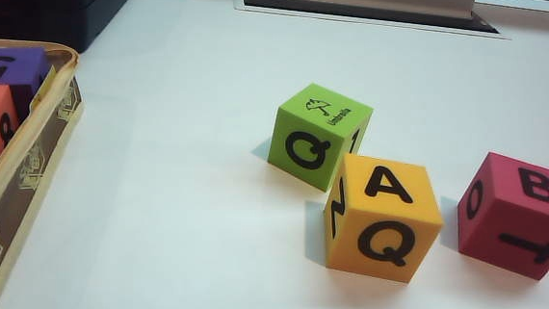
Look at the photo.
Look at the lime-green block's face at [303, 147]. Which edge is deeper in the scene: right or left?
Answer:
Left
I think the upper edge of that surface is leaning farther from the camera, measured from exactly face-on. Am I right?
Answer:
No
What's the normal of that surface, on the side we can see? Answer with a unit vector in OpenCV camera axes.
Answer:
x=-0.51, y=0.44, z=-0.74
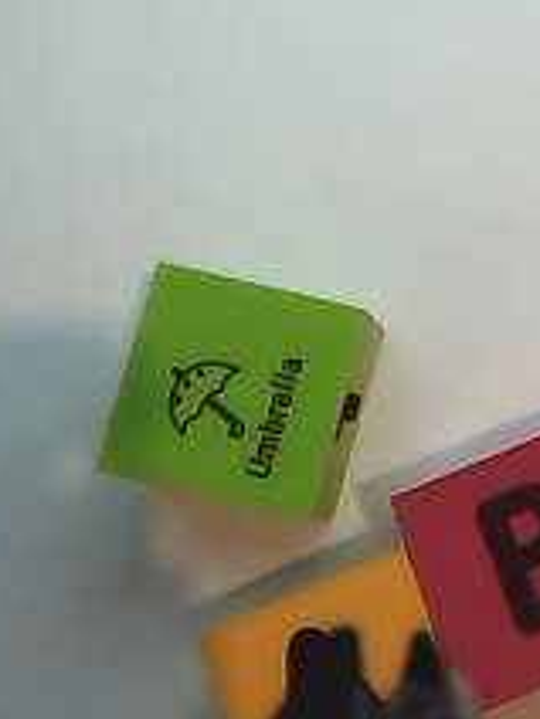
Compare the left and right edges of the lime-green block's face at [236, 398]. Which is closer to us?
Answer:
Right
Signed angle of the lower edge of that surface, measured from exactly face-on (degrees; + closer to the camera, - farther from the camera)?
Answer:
3
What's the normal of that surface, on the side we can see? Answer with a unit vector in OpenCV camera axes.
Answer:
x=-0.16, y=-0.08, z=-0.98
